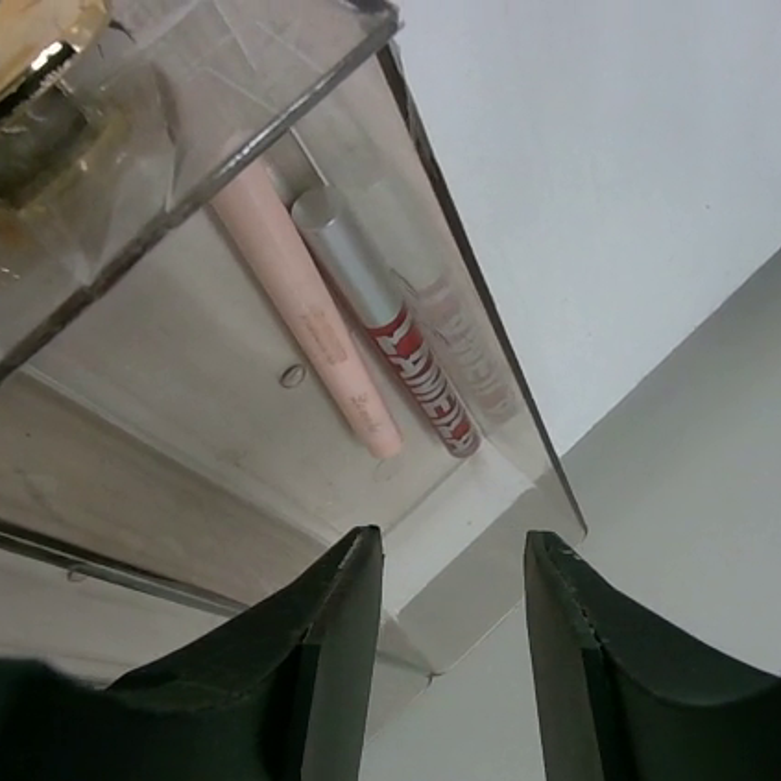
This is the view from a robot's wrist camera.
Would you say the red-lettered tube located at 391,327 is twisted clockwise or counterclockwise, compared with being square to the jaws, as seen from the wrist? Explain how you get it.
Ends: lower 471,453; upper 306,193
Axis, upper to lower (right, down, forward): x=0.34, y=0.46, z=0.82
Fingers: x=0.06, y=-0.71, z=0.70
Result: counterclockwise

